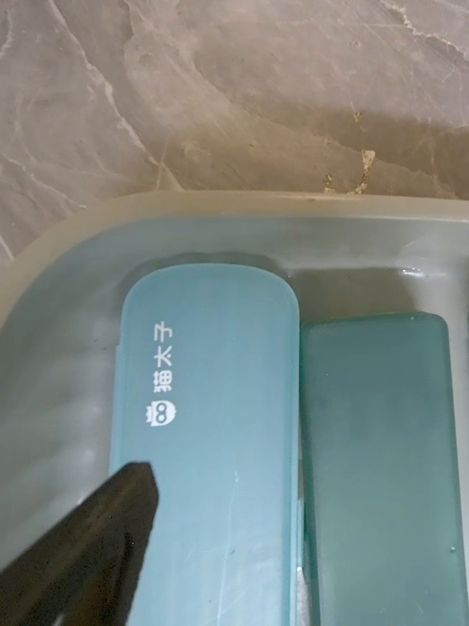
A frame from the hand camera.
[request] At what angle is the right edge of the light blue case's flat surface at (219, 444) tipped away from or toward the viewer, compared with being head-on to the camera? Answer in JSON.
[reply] {"direction": "toward", "degrees": 2}
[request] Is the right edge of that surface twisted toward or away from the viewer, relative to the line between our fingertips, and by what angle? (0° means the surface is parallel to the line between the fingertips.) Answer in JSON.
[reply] {"direction": "away", "degrees": 14}
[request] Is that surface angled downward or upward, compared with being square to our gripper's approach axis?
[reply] up
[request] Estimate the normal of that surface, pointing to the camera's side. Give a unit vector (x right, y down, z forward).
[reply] (-0.01, 0.02, -1.00)
